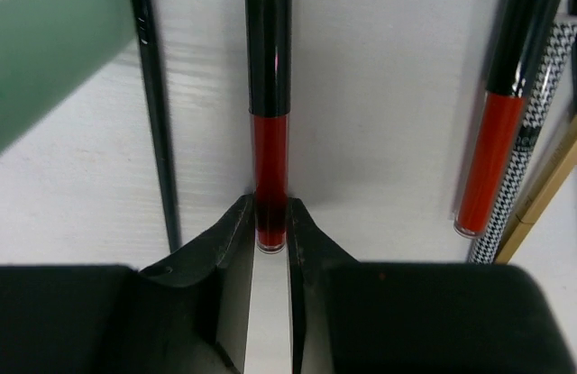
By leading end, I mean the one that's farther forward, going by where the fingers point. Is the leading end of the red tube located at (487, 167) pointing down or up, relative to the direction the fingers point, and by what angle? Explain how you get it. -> Ends: upper (509, 95); lower (466, 236)
Axis, lower to upper (right, down, forward): [-0.08, -0.78, -0.62]
Fingers: [0.00, -0.81, 0.58]
Result: up by 74°
